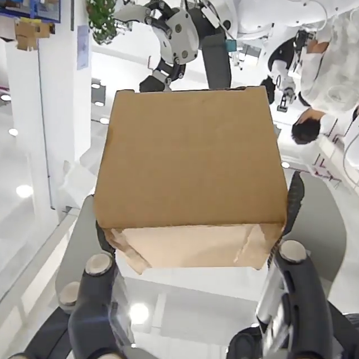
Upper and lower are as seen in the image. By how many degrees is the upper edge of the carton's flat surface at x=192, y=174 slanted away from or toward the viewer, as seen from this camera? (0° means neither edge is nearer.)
30 degrees away
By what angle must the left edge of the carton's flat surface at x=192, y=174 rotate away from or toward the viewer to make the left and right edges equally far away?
turn it 5 degrees toward the viewer
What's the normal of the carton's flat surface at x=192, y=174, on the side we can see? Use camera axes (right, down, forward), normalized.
x=-0.12, y=-0.48, z=-0.87
